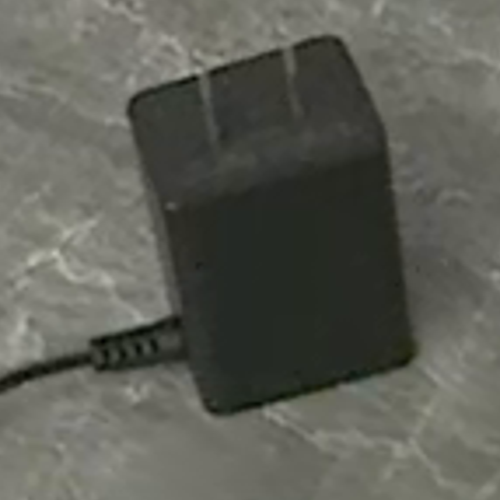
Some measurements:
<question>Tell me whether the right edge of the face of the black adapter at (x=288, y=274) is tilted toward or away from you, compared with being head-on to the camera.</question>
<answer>Away</answer>
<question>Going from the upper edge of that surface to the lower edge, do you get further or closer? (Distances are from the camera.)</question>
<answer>Further</answer>
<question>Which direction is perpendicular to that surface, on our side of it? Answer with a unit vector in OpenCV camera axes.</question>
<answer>(0.26, 0.66, -0.70)</answer>
